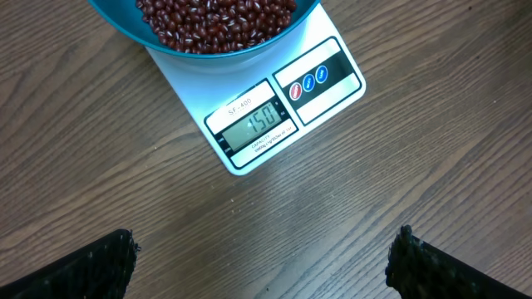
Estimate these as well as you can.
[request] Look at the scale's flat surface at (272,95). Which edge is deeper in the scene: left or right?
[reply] Right
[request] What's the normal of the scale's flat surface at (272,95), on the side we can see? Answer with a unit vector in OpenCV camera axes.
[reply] [0.12, 0.11, -0.99]
